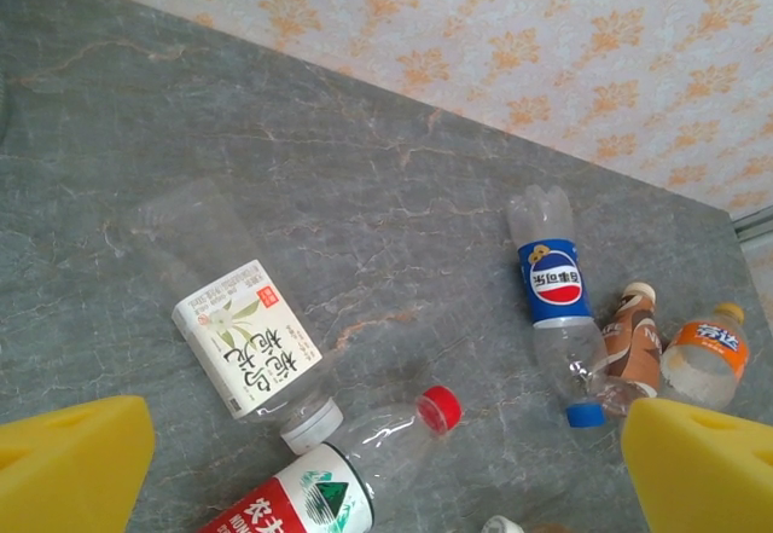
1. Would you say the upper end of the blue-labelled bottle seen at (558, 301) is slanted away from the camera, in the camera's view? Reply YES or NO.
YES
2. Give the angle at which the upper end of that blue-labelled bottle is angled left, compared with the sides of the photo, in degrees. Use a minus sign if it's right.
12
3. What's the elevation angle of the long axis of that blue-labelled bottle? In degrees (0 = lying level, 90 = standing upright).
4 deg
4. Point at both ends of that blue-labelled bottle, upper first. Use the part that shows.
(533, 185) and (584, 427)
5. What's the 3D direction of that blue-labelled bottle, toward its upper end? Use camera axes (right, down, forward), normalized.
[-0.10, -0.96, 0.27]
